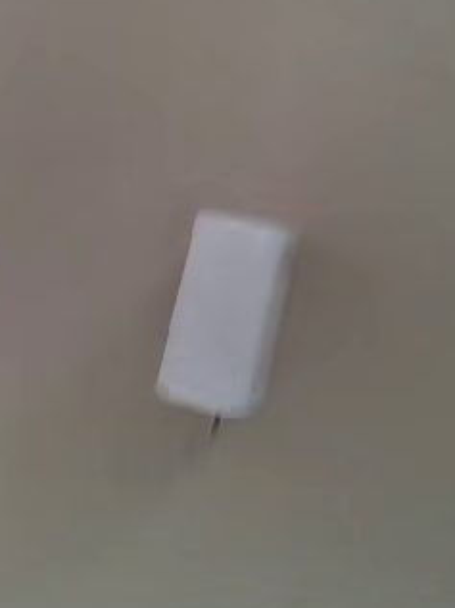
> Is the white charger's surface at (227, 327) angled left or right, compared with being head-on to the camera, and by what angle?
left by 16 degrees
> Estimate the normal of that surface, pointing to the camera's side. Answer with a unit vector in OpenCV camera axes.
(-0.28, 0.01, -0.96)
